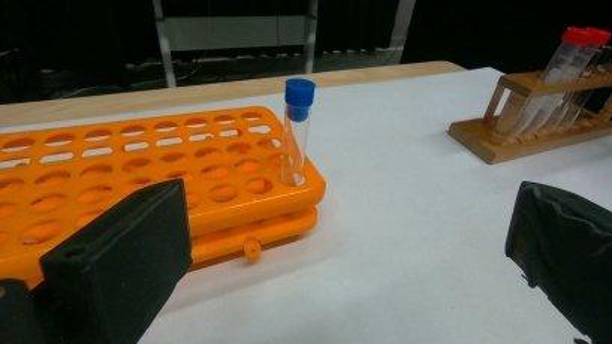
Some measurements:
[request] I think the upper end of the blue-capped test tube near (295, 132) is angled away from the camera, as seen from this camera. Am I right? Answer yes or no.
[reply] no
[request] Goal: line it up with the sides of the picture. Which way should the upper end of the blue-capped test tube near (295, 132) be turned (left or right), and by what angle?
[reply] turn it 6° left
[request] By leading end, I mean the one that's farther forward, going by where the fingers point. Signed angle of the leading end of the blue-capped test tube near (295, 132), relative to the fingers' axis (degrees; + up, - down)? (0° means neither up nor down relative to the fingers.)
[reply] -66
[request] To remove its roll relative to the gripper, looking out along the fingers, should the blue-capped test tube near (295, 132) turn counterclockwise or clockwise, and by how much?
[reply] turn it 8° counterclockwise
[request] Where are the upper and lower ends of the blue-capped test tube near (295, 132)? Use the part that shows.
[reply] (301, 78) and (290, 185)
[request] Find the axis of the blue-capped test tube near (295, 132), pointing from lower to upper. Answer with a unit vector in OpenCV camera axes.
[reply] x=0.10, y=-0.76, z=-0.64
